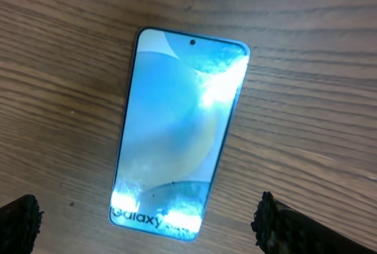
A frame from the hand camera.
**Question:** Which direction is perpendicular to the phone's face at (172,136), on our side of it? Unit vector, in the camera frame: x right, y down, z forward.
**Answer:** (0.05, 0.25, -0.97)

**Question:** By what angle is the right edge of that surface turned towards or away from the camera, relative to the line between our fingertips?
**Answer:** towards by 6 deg

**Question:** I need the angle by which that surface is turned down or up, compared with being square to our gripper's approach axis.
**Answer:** up by 12 deg

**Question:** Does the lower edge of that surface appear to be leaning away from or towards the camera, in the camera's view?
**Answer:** away

